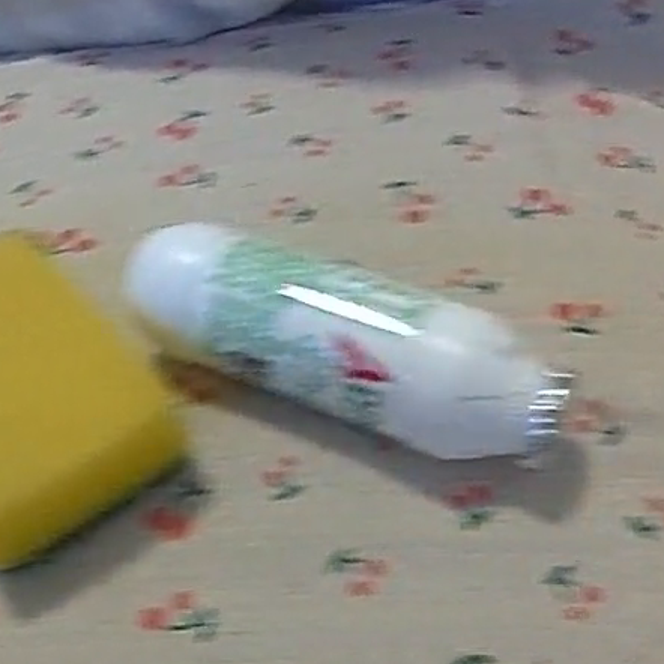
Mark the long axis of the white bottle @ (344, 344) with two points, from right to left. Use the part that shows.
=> (558, 437) and (124, 265)
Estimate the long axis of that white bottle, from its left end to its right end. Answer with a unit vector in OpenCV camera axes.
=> x=0.89, y=0.34, z=-0.30
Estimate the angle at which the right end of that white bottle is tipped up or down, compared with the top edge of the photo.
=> Down by 22 degrees.
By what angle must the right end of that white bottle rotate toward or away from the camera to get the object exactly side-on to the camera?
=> Turn it away from the camera by 17 degrees.
